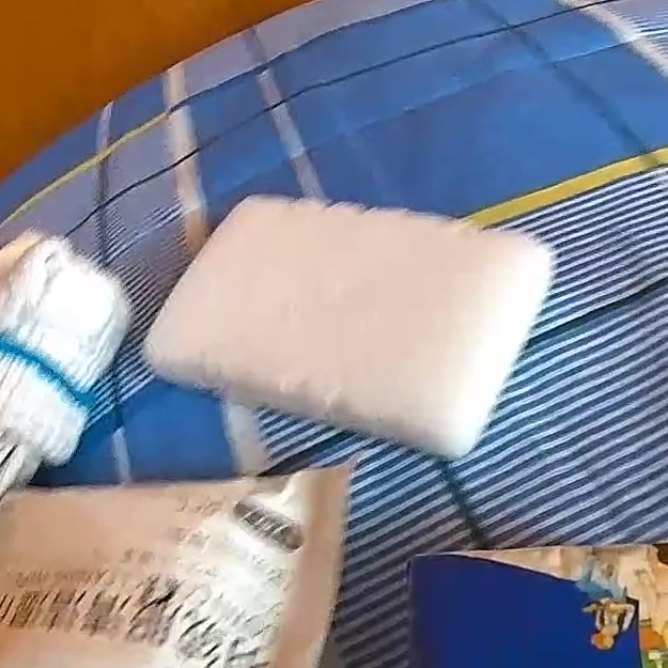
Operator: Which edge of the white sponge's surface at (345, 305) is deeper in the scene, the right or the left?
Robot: the left edge
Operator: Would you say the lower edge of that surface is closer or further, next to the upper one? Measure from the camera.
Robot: closer
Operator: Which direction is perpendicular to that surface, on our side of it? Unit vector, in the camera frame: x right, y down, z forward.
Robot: (-0.34, -0.50, -0.79)
